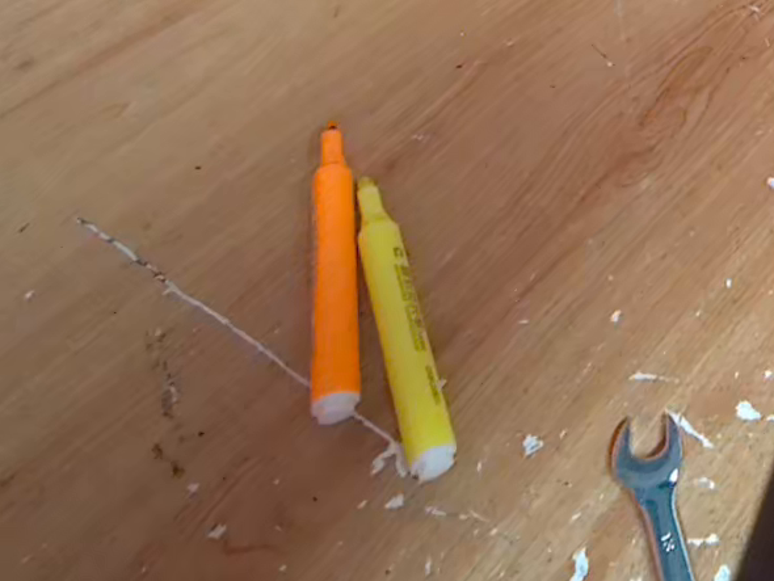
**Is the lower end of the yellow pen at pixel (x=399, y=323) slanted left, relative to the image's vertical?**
No

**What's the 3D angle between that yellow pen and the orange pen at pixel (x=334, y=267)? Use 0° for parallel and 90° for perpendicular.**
9 deg

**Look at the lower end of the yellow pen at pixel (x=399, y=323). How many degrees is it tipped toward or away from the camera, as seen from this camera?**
Toward by 28 deg

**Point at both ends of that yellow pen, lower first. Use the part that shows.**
(x=436, y=477) and (x=365, y=178)

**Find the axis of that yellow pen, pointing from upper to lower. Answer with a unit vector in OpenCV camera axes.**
(0.26, 0.83, -0.49)

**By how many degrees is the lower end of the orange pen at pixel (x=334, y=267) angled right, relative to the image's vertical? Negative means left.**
1

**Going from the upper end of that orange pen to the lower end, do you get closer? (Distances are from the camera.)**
Yes

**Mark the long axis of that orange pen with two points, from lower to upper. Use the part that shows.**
(x=336, y=422) and (x=332, y=123)

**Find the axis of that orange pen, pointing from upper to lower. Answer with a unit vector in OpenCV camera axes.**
(0.12, 0.88, -0.46)

